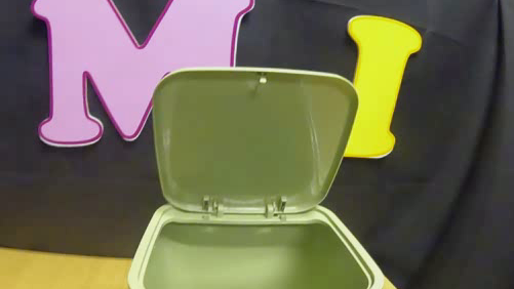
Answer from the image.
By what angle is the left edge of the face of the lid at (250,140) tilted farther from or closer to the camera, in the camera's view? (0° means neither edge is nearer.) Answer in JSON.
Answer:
{"direction": "closer", "degrees": 7}
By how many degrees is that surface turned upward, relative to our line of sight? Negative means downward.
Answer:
-30
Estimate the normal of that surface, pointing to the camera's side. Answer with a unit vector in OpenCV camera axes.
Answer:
(0.11, 0.51, -0.85)
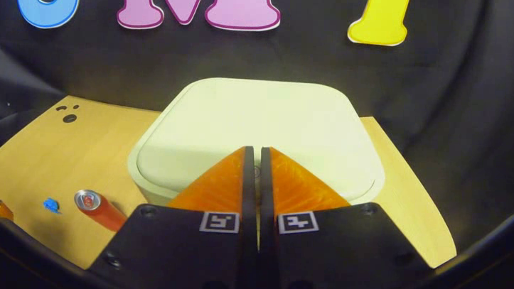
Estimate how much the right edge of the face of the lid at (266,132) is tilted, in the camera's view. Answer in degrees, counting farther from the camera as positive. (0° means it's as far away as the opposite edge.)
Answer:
6
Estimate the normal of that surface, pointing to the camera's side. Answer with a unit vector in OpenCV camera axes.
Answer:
(0.04, -0.71, -0.71)
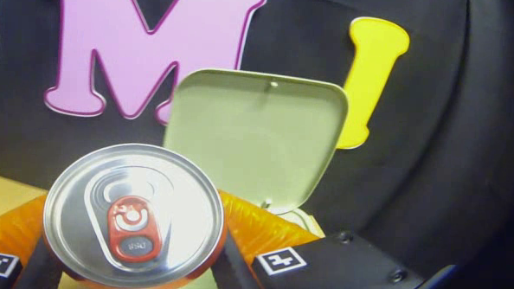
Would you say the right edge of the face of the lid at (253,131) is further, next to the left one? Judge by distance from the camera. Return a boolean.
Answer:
True
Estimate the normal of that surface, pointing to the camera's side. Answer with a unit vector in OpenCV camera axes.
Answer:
(0.17, 0.46, -0.87)
